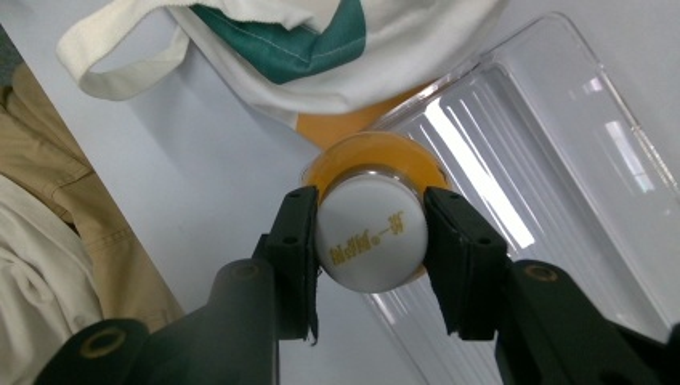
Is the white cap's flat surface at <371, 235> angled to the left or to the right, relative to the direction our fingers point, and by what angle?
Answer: left by 3 deg
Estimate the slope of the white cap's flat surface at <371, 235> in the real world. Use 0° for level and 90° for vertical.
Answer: 5 deg
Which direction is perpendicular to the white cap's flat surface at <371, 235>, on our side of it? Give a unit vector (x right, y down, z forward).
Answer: [-0.04, 0.04, -1.00]
